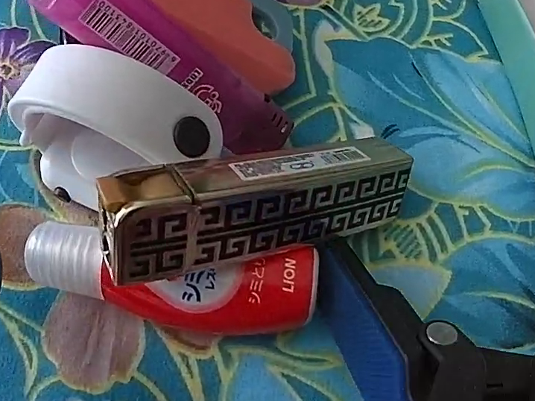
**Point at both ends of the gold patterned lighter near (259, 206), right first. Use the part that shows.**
(413, 168) and (102, 234)

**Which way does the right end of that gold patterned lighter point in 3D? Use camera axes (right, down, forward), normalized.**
[0.87, -0.17, 0.46]

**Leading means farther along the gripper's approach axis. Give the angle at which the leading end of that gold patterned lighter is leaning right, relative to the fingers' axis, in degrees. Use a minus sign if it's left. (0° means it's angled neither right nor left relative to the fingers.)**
74

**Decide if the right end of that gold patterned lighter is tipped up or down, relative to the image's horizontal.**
Up.

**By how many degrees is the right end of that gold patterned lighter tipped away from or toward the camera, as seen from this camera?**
Away by 30 deg.

